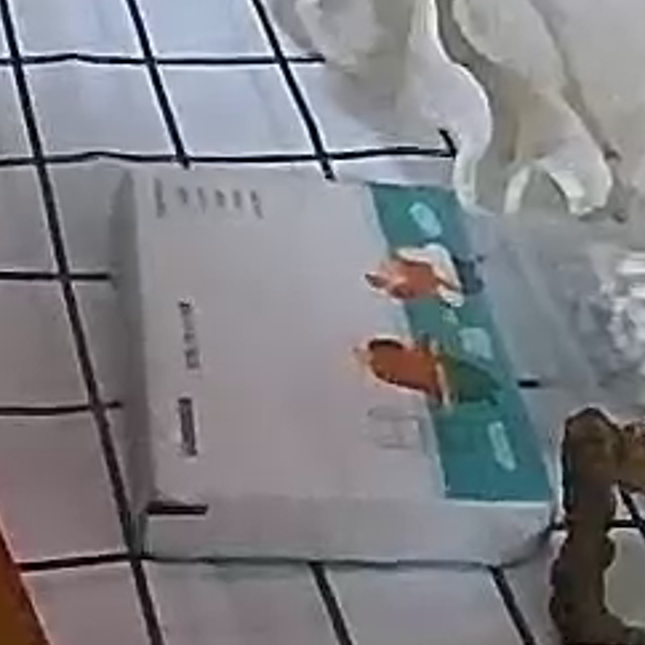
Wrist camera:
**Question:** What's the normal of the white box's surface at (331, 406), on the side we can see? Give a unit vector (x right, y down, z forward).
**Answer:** (0.17, -0.76, -0.62)

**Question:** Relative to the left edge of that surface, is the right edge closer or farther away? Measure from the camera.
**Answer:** Farther away.

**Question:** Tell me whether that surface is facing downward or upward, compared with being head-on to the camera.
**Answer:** Up.

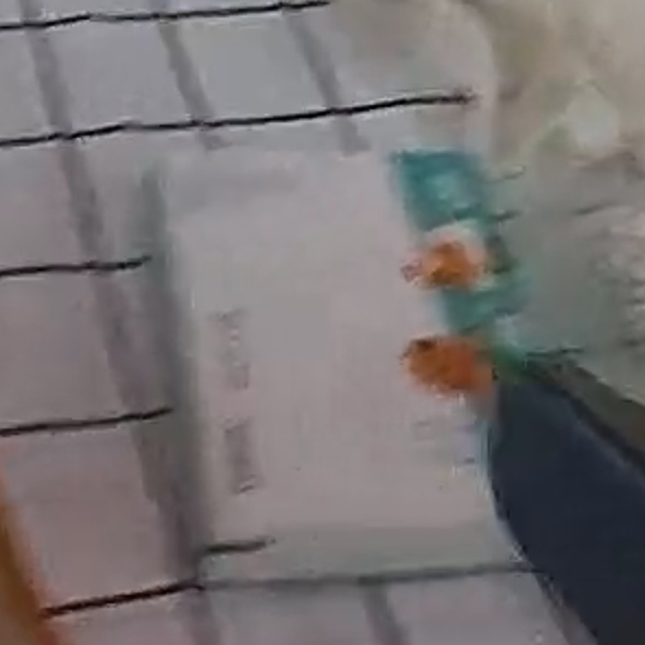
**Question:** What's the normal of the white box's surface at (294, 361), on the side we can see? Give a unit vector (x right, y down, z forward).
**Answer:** (0.16, -0.66, -0.73)

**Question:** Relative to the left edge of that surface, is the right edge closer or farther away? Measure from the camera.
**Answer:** Farther away.

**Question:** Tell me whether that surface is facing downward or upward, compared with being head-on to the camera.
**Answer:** Up.

